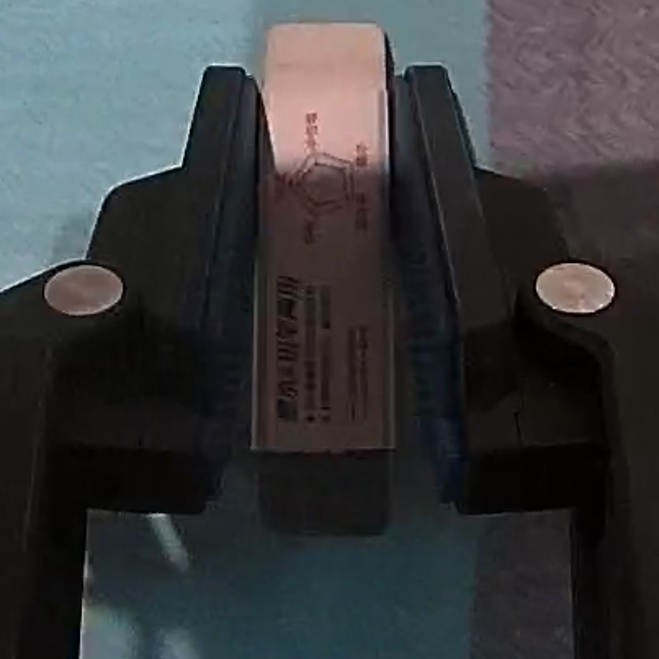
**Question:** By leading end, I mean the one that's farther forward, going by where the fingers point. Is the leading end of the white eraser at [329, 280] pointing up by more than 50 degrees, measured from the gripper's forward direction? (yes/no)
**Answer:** No

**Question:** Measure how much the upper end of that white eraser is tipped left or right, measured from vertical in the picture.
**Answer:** Left by 2 degrees

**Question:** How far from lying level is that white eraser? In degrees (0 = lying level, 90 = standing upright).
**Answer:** 6 degrees

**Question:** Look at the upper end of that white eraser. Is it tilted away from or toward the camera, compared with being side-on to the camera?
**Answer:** Away from the camera

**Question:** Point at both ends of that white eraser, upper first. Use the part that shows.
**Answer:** [321, 23] and [337, 534]

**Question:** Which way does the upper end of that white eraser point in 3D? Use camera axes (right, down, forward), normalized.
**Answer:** x=-0.03, y=-0.99, z=0.16

